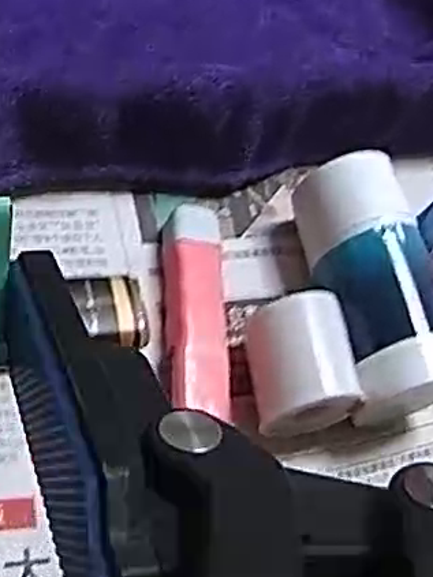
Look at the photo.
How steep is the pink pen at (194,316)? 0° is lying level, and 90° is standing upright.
1°.

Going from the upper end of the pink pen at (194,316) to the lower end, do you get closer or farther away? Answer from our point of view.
Closer.

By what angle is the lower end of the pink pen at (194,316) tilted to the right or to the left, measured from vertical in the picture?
4° right.

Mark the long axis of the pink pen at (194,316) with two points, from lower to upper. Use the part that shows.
(200,426) and (185,206)

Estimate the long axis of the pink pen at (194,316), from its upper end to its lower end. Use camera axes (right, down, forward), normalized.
[0.10, 0.87, -0.49]

